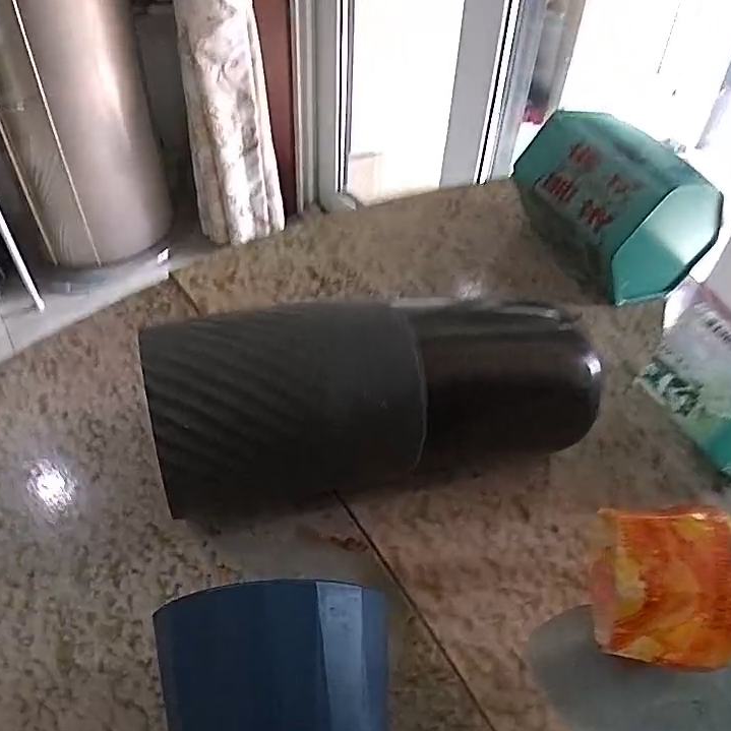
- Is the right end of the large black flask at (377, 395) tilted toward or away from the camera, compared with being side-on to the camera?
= away from the camera
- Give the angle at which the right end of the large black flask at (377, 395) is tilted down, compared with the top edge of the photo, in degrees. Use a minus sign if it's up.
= -7
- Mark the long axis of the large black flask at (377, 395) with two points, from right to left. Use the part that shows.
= (604, 378) and (151, 436)
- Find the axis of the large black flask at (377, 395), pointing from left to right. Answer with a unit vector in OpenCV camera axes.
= [0.94, -0.12, 0.33]
